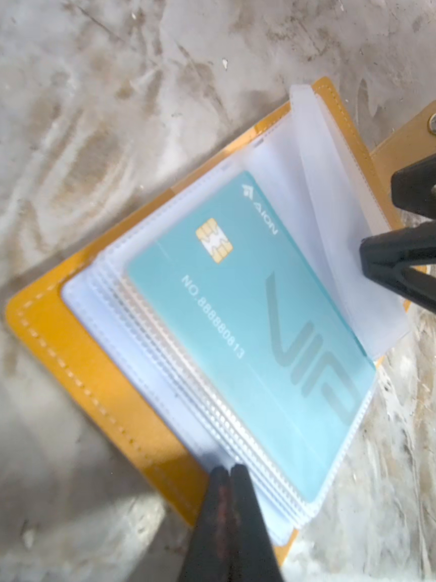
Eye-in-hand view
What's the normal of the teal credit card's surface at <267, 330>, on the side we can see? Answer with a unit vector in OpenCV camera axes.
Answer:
x=0.51, y=-0.18, z=-0.84
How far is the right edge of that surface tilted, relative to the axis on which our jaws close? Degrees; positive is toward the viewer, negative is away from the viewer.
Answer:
-32
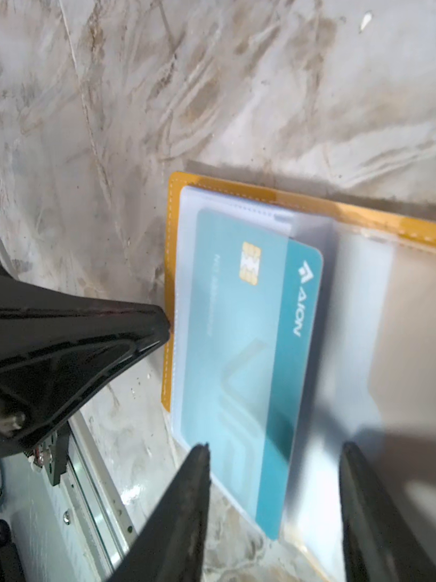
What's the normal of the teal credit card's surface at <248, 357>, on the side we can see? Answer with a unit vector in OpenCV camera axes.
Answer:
x=-0.79, y=0.13, z=-0.60
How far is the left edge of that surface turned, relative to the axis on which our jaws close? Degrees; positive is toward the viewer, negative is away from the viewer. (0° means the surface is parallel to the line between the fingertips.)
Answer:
-44
